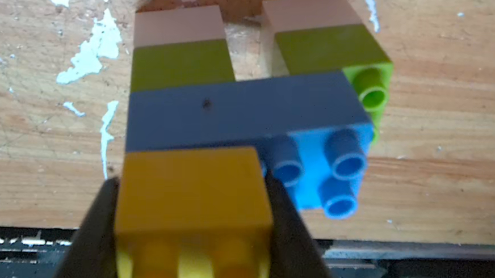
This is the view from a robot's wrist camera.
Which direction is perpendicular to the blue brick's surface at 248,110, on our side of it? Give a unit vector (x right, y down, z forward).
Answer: [0.02, -0.61, -0.80]
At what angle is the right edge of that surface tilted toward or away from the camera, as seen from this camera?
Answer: 2° away
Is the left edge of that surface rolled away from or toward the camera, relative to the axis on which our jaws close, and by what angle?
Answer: 4° away
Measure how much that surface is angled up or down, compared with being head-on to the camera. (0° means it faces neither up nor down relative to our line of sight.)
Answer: 41° up
